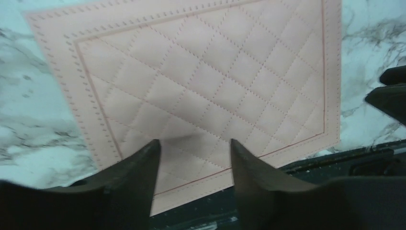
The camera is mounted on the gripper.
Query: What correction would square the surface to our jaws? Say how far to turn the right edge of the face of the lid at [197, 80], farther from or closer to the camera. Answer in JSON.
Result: {"turn": "closer", "degrees": 15}
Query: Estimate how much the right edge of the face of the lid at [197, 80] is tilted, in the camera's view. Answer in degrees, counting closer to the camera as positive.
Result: -14
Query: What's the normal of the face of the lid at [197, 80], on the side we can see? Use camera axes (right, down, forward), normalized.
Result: x=0.27, y=0.28, z=-0.92
